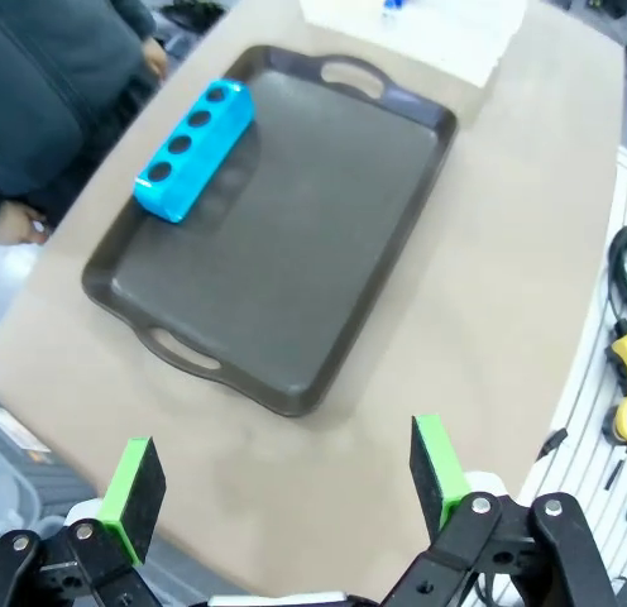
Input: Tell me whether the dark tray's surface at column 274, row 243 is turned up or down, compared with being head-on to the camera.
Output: Up.
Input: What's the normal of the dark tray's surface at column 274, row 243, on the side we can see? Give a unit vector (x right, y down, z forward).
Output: x=-0.02, y=-0.29, z=-0.96
